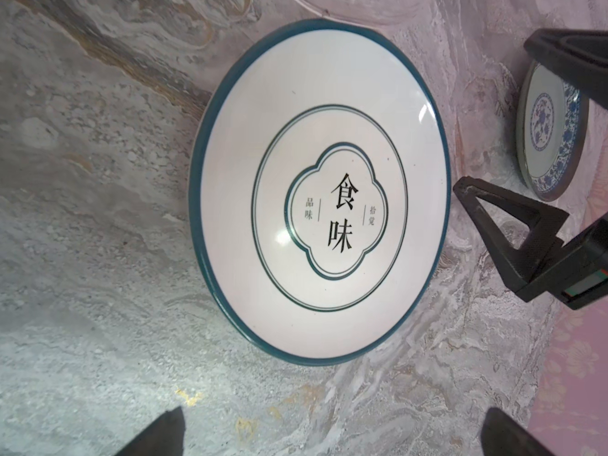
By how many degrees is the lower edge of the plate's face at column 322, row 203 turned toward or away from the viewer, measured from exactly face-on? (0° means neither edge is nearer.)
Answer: Away from the viewer by 4 deg.
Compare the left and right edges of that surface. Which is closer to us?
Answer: The left edge.
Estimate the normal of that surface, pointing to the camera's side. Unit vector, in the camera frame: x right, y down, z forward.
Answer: x=0.49, y=0.12, z=-0.87
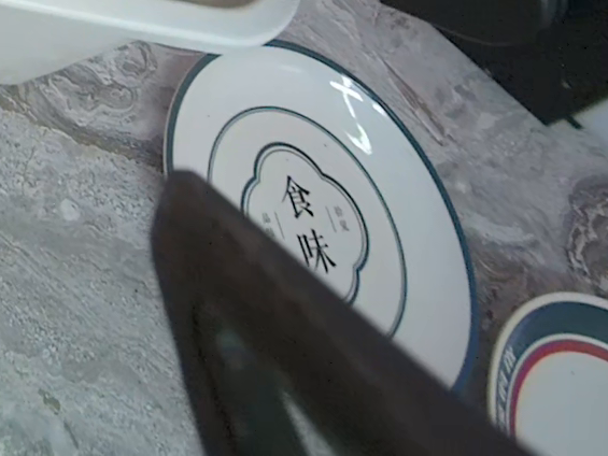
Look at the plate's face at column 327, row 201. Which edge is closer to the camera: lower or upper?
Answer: The lower edge.
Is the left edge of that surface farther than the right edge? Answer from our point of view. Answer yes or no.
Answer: No.
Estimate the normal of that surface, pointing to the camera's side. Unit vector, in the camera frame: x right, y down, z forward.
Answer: x=0.64, y=-0.14, z=-0.75
